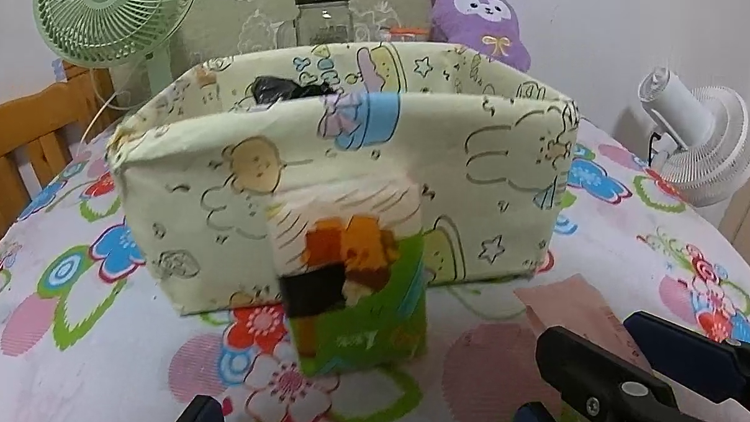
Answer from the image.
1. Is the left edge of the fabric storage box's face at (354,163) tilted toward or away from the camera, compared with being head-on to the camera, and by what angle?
9° toward
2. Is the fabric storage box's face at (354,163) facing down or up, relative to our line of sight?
Down
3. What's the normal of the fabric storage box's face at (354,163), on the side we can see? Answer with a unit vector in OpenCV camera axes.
[0.18, 0.55, -0.82]
